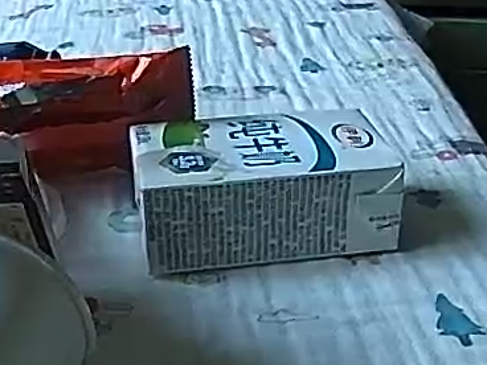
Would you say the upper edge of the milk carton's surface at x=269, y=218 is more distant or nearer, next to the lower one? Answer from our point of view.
Nearer.
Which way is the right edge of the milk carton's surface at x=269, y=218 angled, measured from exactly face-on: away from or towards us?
Away.
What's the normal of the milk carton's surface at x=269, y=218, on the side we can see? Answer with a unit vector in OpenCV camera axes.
x=0.20, y=0.44, z=-0.88
